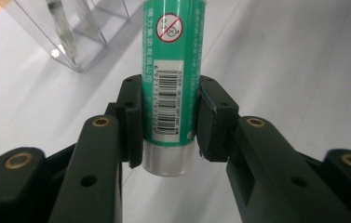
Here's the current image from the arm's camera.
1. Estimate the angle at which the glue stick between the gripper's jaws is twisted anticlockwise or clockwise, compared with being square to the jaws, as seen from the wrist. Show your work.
Ends: upper (176, 0); lower (165, 176)
Axis, lower to upper (right, down, forward): [0.06, -0.97, -0.23]
Fingers: [-0.10, -0.30, 0.95]
Result: Clockwise by 2 degrees.
